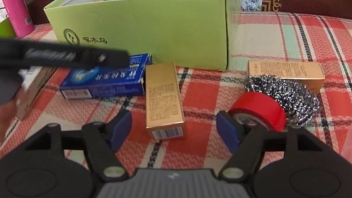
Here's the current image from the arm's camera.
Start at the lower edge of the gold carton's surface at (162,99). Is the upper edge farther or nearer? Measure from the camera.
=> Farther
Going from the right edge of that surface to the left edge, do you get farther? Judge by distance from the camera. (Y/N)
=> Y
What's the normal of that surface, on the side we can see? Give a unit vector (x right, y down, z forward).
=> (-0.19, -0.64, -0.74)
